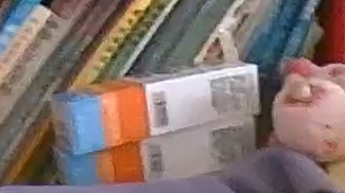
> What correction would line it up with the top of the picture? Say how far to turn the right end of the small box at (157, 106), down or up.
turn it down by 13 deg
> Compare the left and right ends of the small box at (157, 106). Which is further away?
right
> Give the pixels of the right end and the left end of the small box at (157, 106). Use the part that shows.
(260, 85) and (56, 131)
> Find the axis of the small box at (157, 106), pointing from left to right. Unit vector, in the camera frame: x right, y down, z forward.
x=0.92, y=-0.19, z=0.34
